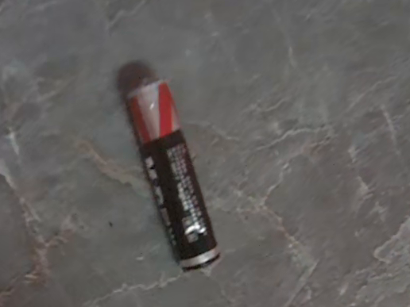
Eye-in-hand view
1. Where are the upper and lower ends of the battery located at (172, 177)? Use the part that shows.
(142, 83) and (200, 266)
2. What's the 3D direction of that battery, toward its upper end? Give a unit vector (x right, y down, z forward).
[-0.33, -0.94, -0.04]
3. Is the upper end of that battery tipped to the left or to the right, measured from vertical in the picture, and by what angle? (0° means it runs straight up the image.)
17 deg left.
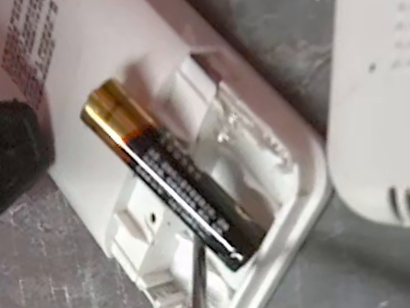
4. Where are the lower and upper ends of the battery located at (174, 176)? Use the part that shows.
(252, 256) and (92, 92)
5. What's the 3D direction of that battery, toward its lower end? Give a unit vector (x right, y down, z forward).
[0.70, 0.64, -0.32]
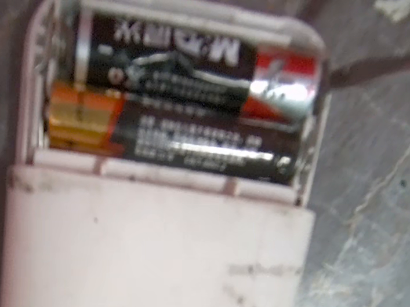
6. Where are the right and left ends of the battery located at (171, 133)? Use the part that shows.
(299, 160) and (47, 107)
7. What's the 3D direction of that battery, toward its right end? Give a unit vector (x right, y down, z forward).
[0.95, 0.22, 0.23]
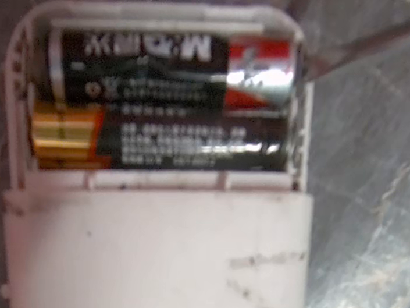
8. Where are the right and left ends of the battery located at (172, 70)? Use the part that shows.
(297, 78) and (47, 63)
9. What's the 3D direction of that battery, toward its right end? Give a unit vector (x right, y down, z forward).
[0.99, 0.07, 0.15]
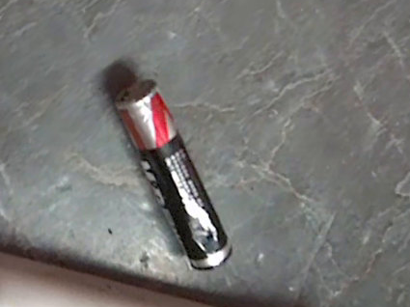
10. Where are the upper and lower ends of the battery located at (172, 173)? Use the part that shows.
(131, 85) and (216, 266)
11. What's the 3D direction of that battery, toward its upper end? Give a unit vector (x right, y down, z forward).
[-0.37, -0.82, -0.43]
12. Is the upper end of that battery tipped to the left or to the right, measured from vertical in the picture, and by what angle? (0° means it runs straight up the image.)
25 deg left.
